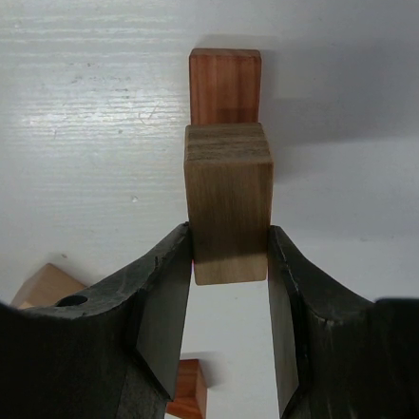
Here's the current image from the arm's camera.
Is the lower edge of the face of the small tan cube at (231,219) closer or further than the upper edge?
further
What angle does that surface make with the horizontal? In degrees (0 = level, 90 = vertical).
2°
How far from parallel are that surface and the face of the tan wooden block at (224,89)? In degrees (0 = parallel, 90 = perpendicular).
3°
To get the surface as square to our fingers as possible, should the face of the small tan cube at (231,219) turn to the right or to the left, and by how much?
turn it to the left by 4°
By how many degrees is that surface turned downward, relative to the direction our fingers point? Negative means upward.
-17
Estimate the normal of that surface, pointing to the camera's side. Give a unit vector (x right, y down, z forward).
x=-0.02, y=0.59, z=-0.81
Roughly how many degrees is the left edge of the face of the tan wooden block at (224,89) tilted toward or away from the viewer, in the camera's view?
away from the viewer by 1°
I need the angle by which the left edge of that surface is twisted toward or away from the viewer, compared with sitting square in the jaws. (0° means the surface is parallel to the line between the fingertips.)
toward the viewer by 2°
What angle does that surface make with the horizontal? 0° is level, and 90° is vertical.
2°
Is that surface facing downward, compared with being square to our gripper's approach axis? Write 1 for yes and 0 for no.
0
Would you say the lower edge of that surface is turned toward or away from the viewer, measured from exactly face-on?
away from the viewer
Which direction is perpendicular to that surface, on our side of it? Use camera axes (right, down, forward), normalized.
x=-0.05, y=0.55, z=-0.84
